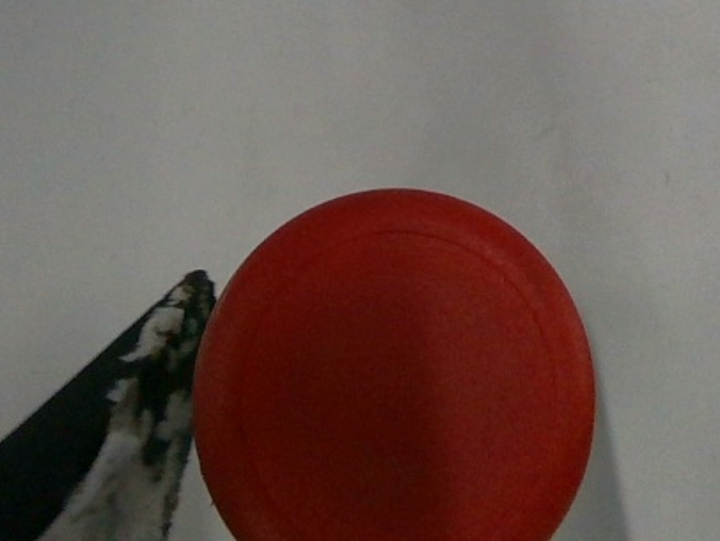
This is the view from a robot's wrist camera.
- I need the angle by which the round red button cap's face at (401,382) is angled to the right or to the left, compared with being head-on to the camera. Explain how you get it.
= Normal (right, down, forward): [0.03, -0.19, -0.98]
Result: Right by 5°.
